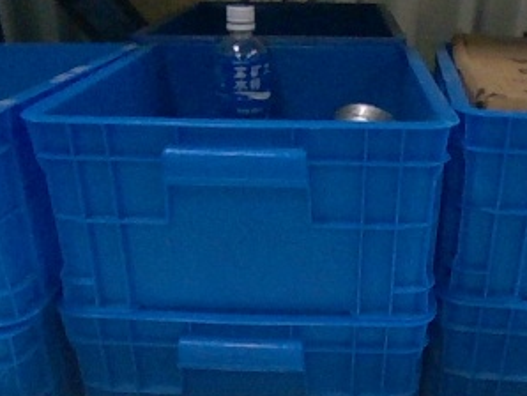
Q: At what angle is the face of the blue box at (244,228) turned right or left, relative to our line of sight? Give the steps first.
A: Normal (right, down, forward): x=-0.09, y=0.36, z=-0.93
Result: left by 7°
